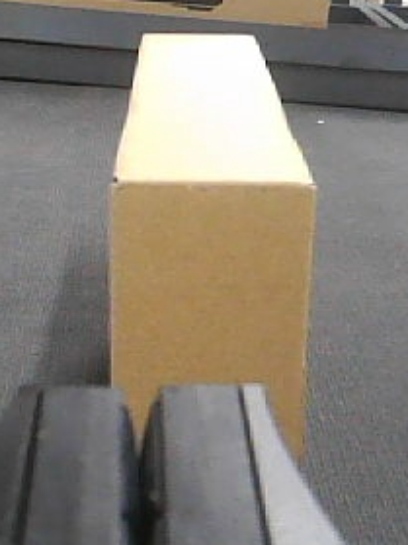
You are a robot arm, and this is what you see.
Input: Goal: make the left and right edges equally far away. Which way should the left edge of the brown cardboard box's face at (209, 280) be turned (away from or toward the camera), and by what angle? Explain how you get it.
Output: Normal (right, down, forward): [0.13, 0.44, -0.89]
Result: Turn it away from the camera by 9 deg
